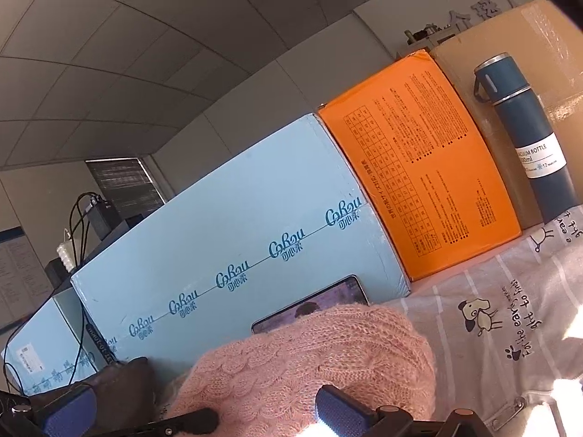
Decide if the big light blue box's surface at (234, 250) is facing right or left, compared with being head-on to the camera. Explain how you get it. Normal (right, down, forward): (-0.08, 0.02, -1.00)
Result: left
